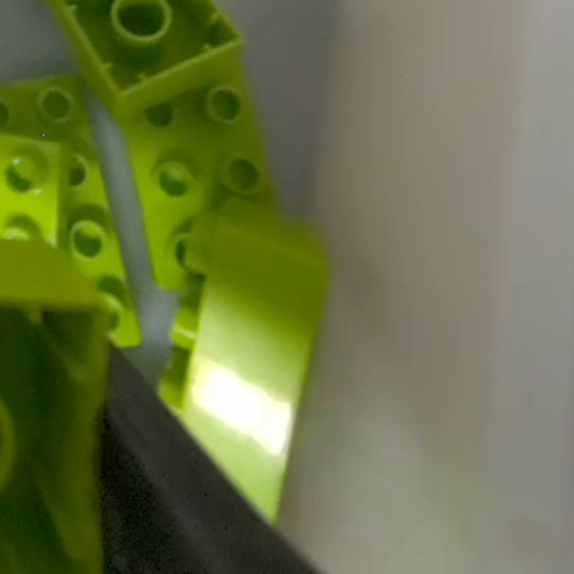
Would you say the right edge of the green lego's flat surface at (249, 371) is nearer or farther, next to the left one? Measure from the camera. Farther.
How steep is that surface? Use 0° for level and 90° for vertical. 5 degrees.
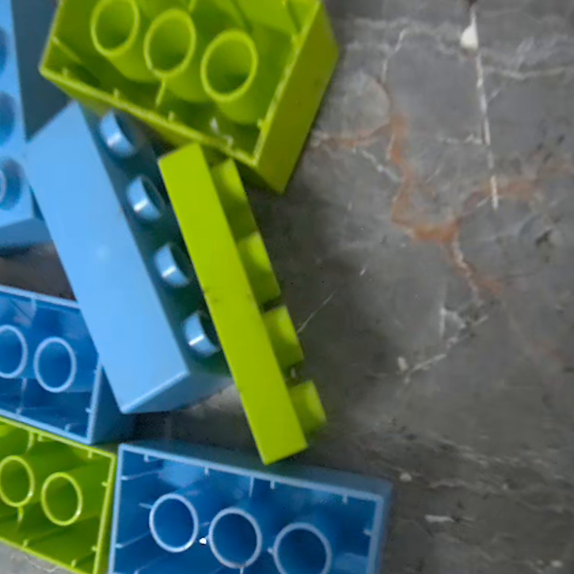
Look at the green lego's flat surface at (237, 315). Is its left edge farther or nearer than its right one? Farther.
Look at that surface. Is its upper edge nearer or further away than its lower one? Further away.
